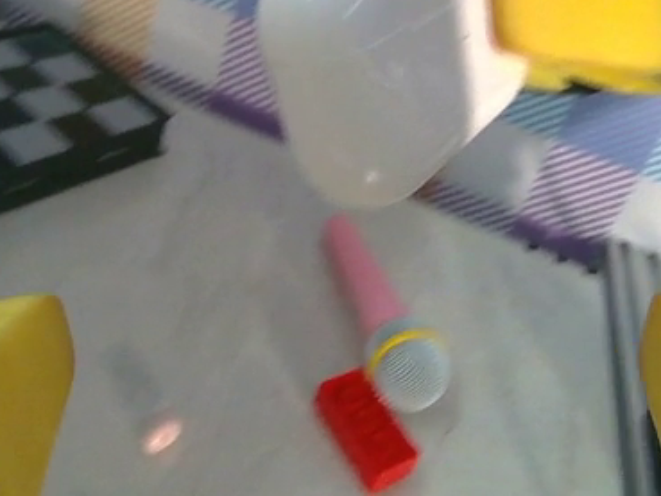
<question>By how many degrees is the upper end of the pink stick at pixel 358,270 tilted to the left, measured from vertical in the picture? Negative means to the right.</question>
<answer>27</answer>
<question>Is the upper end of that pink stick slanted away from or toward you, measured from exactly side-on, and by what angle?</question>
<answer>Away from me by 48°.</answer>
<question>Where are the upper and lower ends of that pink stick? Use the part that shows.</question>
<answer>331,217 and 386,326</answer>
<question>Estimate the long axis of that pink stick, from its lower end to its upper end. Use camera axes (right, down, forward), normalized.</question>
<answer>[-0.28, -0.57, 0.77]</answer>
